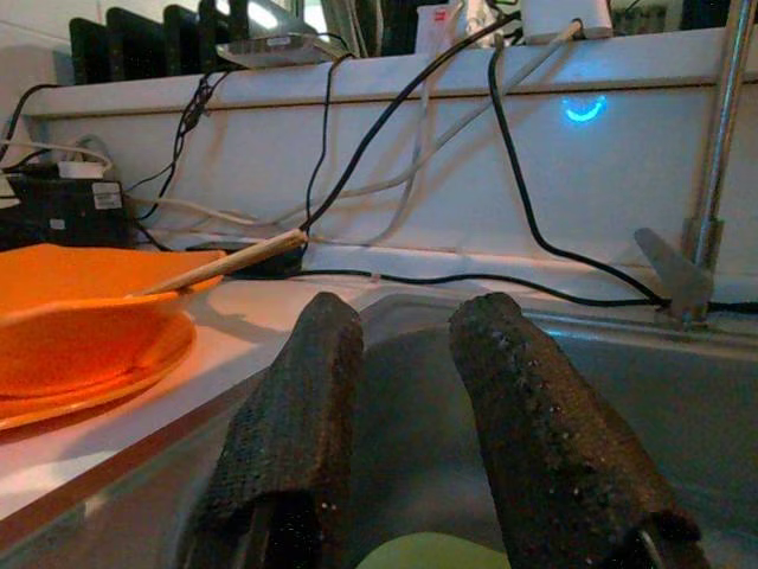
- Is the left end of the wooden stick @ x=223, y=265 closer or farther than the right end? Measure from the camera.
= farther
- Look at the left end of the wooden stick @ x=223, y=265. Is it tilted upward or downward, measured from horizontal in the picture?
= downward
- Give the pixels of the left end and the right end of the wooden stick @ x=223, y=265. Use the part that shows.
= x=131, y=300 and x=305, y=234
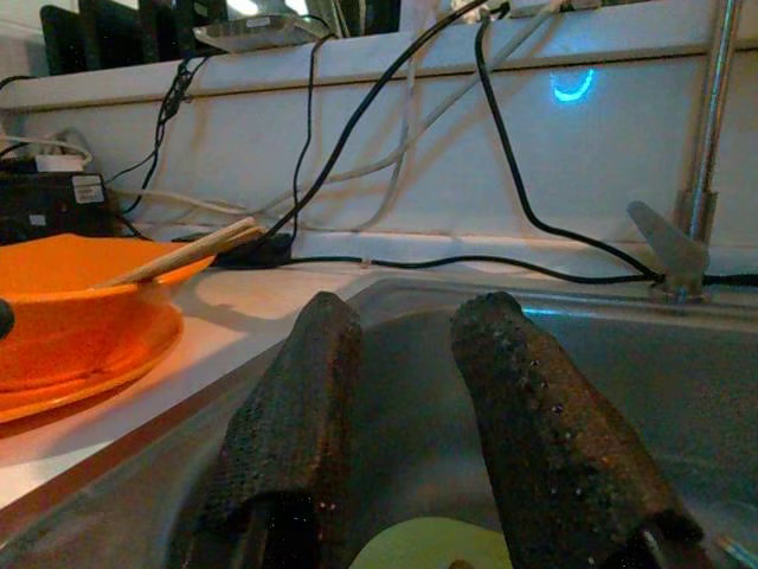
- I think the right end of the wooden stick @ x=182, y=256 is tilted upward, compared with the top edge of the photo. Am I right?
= yes
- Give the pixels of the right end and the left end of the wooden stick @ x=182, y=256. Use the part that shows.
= x=258, y=224 and x=96, y=292
